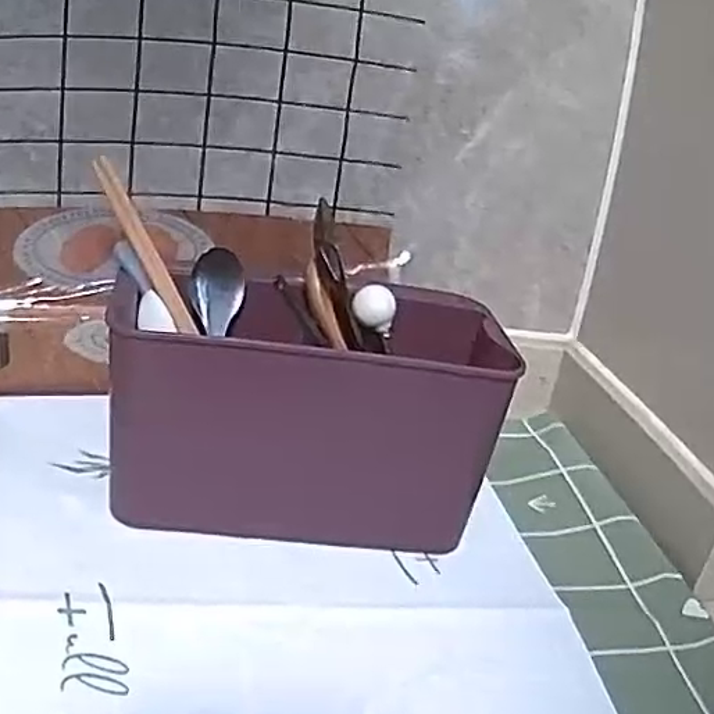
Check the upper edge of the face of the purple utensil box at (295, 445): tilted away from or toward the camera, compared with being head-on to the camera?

Toward

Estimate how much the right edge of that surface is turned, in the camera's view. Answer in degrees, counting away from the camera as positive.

4

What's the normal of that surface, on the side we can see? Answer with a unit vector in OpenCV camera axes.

[0.13, 0.45, -0.88]

